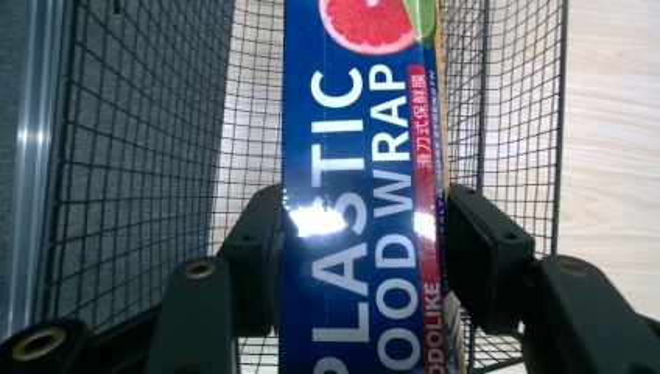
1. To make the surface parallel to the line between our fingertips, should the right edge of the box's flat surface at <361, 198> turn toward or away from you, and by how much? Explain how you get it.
Normal (right, down, forward): [-0.08, -0.17, -0.98]
Line between the fingertips: [1.00, 0.00, 0.00]
Result: Turn it 5 degrees away from me
